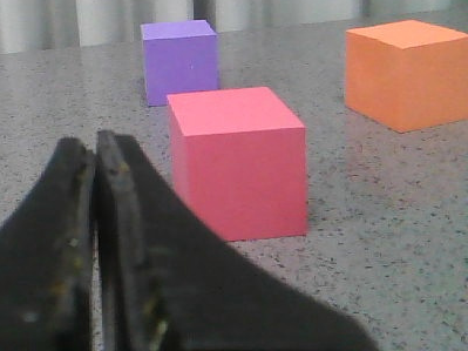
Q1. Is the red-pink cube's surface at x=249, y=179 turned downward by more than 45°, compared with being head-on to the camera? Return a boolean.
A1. False

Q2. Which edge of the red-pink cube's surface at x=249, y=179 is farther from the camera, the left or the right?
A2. Right.

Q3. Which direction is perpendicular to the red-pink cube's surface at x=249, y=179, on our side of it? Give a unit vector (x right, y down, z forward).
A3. x=0.21, y=0.46, z=-0.86

